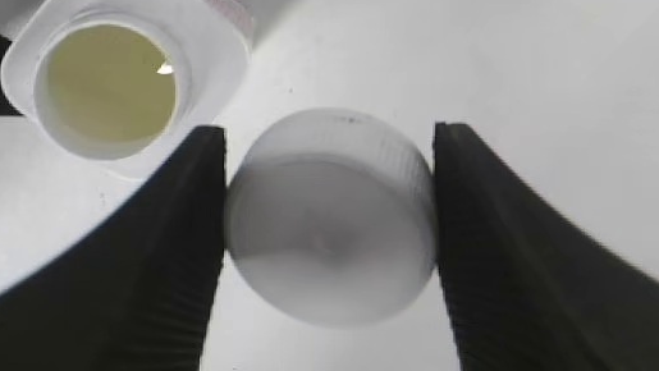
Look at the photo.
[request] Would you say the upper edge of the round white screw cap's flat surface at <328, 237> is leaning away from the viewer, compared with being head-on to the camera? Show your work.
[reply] Normal (right, down, forward): (-0.16, 0.50, -0.85)
Result: no
